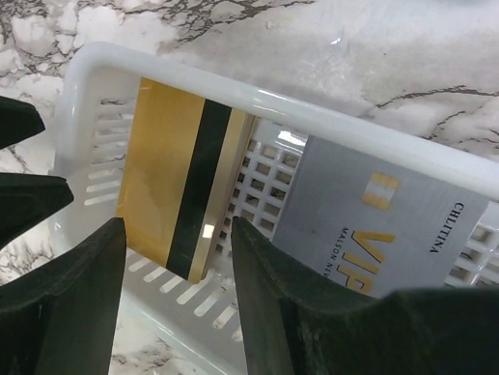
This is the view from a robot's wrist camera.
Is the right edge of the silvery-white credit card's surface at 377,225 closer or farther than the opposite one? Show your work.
Normal (right, down, forward): x=-0.47, y=0.21, z=-0.86
Result: closer
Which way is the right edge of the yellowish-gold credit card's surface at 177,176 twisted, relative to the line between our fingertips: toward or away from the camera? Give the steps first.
Normal (right, down, forward): x=-0.37, y=0.19, z=-0.91
Line between the fingertips: x=0.99, y=-0.01, z=0.15
Result: toward
